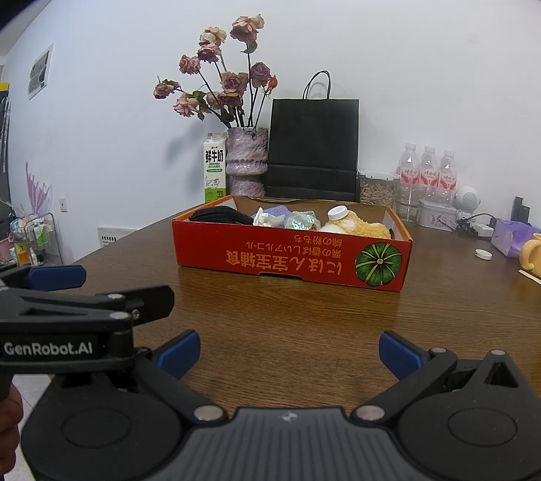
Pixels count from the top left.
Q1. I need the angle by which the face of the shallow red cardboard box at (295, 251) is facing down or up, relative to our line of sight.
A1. down by 23°

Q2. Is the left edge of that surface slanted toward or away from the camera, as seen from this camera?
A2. away from the camera

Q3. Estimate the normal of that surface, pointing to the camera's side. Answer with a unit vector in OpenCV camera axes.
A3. [-0.27, 0.35, -0.90]

